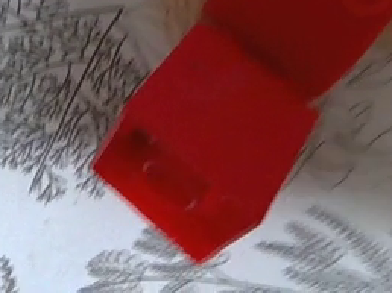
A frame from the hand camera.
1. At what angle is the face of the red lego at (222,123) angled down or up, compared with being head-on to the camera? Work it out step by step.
Normal (right, down, forward): [0.22, -0.26, -0.94]
Result: Up by 18 degrees
